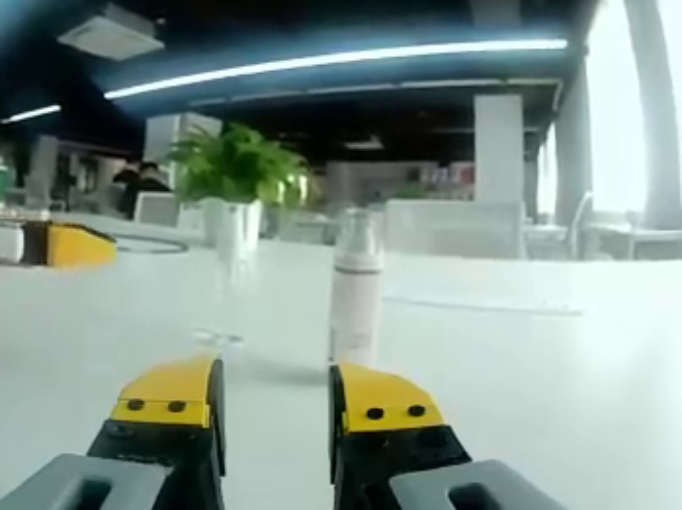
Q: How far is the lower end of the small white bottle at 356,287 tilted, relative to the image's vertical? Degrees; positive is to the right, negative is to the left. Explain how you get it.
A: Ends: lower 350,363; upper 361,209
Result: -4
